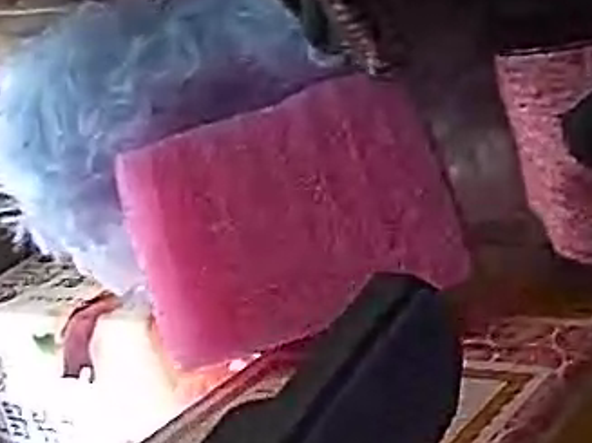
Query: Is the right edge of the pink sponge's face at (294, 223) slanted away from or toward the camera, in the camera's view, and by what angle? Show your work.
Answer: Normal (right, down, forward): (-0.22, -0.04, -0.97)
Result: 13° toward
